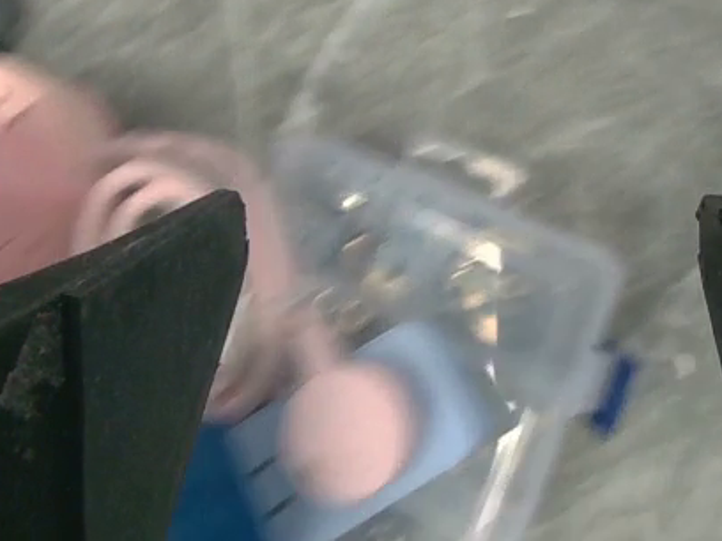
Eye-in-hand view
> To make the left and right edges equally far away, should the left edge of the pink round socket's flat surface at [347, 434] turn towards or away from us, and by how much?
Turn it towards us by 23°.
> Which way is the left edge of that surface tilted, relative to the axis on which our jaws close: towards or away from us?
Away.
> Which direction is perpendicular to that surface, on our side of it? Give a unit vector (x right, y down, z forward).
x=-0.37, y=-0.01, z=-0.93
